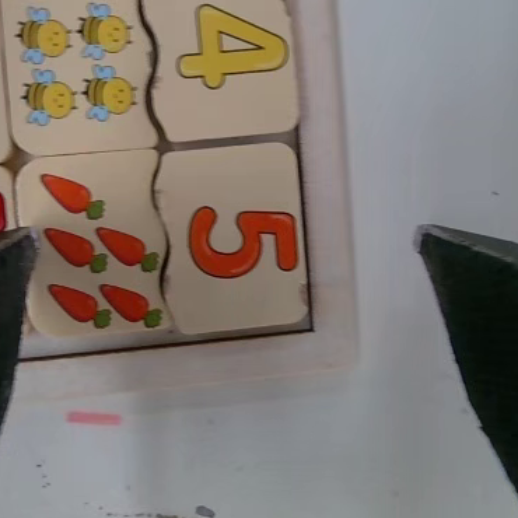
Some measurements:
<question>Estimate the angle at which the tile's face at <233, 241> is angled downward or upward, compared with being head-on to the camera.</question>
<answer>Down by 9°</answer>
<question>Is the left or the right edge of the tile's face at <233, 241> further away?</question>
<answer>Right</answer>
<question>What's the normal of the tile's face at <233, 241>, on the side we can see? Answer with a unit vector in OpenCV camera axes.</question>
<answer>x=0.20, y=0.19, z=-0.96</answer>
